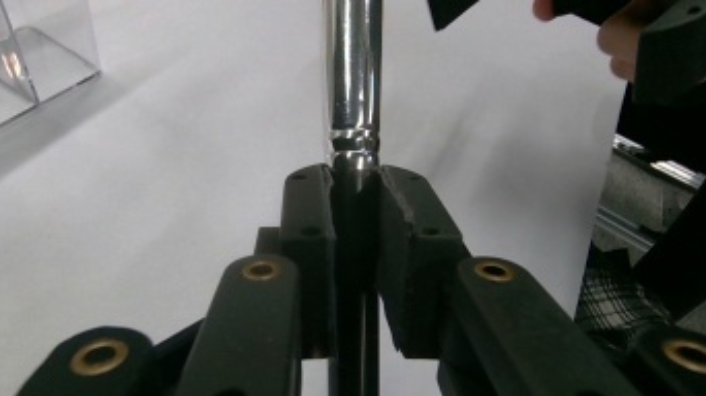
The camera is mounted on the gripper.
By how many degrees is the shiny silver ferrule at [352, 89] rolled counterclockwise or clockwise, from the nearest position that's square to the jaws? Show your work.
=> Ends: upper [352, 0]; lower [352, 170]
Axis, lower to upper (right, down, forward): [0.00, -1.00, 0.01]
Fingers: [-0.06, -0.19, 0.98]
Result: 0°
